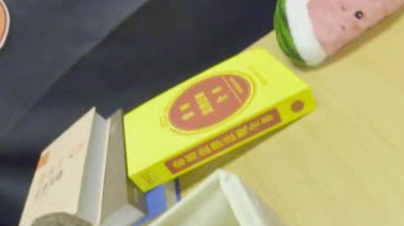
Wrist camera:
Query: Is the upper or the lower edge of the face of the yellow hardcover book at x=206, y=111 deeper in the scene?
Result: Upper.
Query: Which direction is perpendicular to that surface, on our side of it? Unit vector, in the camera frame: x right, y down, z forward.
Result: x=-0.40, y=-0.71, z=-0.58
